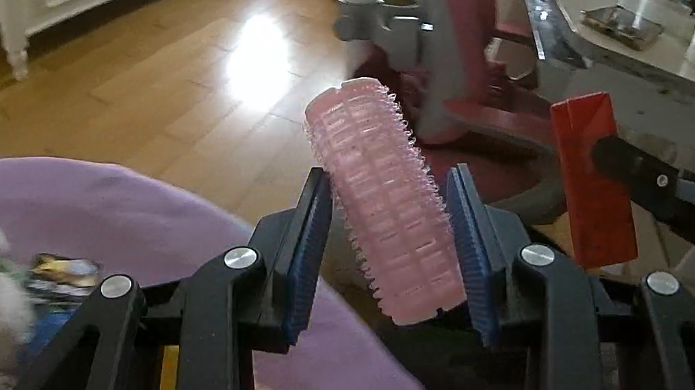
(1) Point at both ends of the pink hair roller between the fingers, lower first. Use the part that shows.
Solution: [438, 314] and [337, 85]
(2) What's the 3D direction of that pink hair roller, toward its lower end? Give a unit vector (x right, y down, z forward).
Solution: x=0.33, y=0.87, z=-0.35
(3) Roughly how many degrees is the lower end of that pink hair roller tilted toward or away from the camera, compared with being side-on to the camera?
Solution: 20 degrees toward
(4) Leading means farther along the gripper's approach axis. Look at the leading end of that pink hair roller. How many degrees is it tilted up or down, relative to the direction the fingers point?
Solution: 38 degrees up
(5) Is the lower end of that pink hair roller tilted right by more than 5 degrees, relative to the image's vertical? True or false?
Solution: true
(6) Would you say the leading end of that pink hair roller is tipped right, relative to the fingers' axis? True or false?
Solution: false
